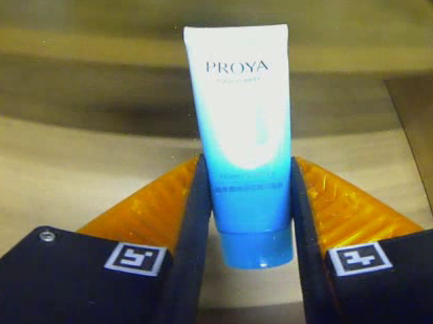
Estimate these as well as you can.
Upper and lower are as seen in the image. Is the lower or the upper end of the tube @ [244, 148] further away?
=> Lower
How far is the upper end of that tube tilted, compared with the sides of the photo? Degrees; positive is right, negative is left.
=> -6
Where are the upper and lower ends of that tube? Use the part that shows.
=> [233, 24] and [257, 269]
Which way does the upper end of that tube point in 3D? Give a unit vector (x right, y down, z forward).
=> x=-0.09, y=-0.92, z=-0.39
